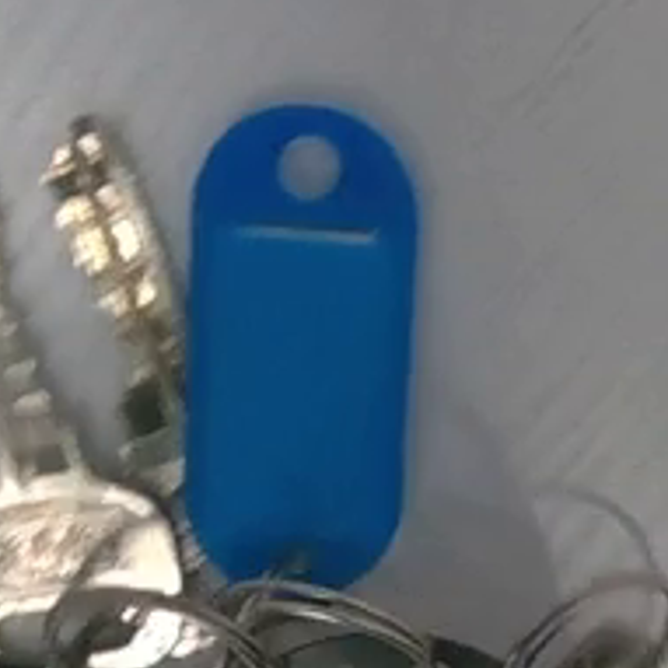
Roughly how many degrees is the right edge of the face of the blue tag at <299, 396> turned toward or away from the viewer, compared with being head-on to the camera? 2° away from the viewer
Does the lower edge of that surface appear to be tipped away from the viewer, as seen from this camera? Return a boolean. true
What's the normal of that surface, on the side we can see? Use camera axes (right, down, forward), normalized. x=0.06, y=0.16, z=-0.98
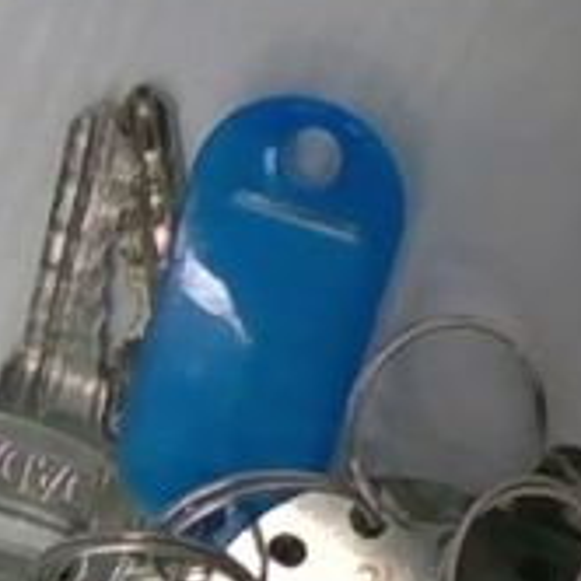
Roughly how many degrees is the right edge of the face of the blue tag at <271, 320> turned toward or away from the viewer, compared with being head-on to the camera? 7° toward the viewer
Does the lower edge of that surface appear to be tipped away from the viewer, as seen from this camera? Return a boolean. true
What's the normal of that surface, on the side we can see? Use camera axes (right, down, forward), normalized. x=-0.10, y=0.13, z=-0.99
